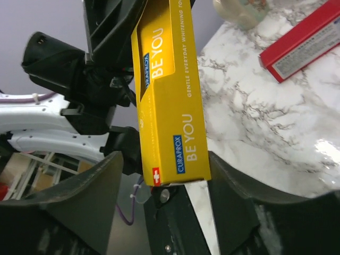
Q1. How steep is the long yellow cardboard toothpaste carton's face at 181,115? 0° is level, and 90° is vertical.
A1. 65°.

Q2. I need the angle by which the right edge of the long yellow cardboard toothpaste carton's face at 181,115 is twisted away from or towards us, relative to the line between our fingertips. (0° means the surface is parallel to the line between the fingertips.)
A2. 12° away.

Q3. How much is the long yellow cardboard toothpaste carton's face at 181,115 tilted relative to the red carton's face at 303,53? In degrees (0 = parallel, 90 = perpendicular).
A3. 58°.

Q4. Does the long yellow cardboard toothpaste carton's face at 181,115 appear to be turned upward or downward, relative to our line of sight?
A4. Up.

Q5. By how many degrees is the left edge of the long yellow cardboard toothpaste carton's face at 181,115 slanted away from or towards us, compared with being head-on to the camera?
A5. 15° towards.

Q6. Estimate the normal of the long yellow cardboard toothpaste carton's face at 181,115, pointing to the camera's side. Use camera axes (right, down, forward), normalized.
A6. [0.20, -0.20, -0.96]

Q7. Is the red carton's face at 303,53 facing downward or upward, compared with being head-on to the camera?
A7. Down.

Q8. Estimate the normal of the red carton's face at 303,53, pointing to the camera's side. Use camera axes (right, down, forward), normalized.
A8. [-0.04, 0.71, -0.70]

